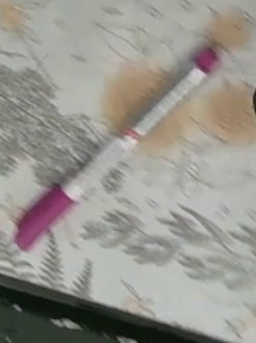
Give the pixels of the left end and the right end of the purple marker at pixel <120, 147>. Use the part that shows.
<16, 243> and <220, 54>
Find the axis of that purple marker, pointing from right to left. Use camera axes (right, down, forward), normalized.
x=-0.67, y=0.59, z=0.45
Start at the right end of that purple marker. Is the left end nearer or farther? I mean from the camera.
Farther.
